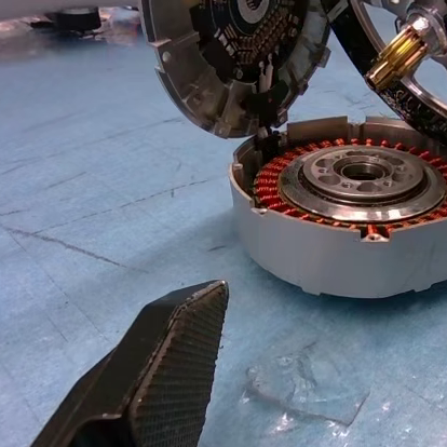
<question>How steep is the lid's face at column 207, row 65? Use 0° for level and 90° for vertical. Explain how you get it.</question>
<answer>Normal (right, down, forward): [0.79, 0.26, -0.55]
Up: [-0.15, -0.83, -0.54]
Result: 88 degrees</answer>
